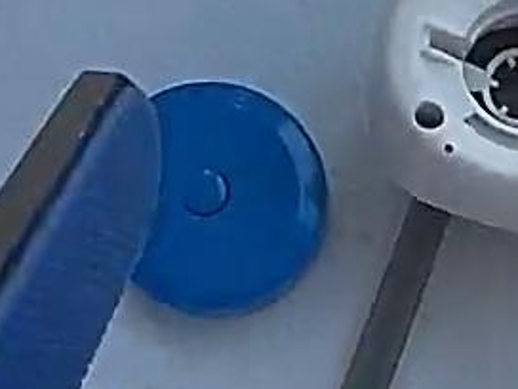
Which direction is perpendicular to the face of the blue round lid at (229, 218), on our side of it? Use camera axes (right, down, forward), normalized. (-0.18, -0.24, -0.95)
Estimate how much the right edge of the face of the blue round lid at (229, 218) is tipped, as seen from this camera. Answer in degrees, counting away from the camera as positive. -12
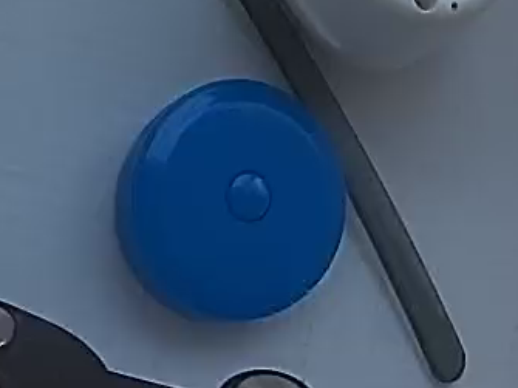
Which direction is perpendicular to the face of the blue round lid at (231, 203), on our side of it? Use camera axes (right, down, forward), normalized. (0.42, -0.11, -0.90)
